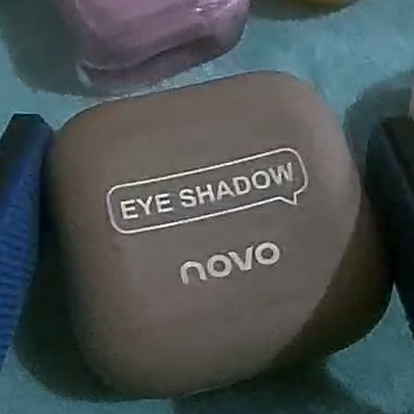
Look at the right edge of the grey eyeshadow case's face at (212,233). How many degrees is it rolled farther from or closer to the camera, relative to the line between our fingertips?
1° farther from the camera
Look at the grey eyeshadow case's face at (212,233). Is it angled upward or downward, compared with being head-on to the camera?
Upward
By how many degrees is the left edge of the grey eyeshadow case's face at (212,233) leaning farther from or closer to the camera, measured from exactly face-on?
2° closer to the camera
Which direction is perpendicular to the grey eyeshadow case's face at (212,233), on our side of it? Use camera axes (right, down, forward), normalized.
x=0.03, y=-0.19, z=-0.98
